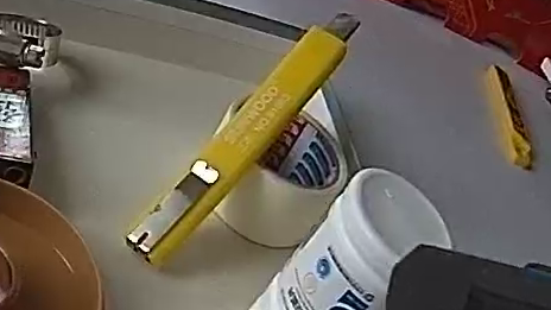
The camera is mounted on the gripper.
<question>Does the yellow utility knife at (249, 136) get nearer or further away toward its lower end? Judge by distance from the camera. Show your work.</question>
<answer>Ends: lower (139, 255); upper (351, 13)
Axis, upper to lower (right, down, forward): [-0.61, 0.68, -0.42]
Result: nearer</answer>
